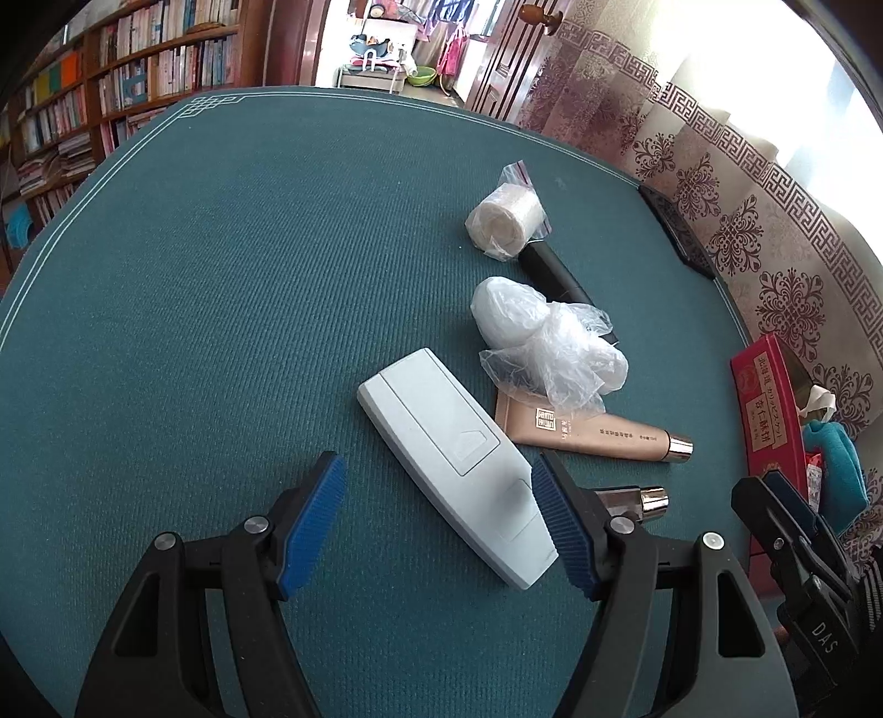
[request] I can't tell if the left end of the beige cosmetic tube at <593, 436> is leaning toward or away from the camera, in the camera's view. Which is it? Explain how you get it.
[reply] Ends: left <492, 422>; right <693, 447>
Axis, right to left (right, down, forward): [-0.98, -0.18, -0.08]
Result: toward the camera
